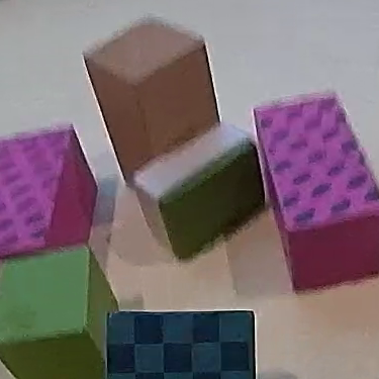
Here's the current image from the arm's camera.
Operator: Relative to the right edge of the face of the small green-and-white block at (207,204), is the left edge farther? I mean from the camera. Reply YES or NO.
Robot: NO
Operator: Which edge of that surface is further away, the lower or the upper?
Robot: Lower
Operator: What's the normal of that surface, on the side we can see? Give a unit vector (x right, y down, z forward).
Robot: x=0.56, y=0.41, z=-0.72
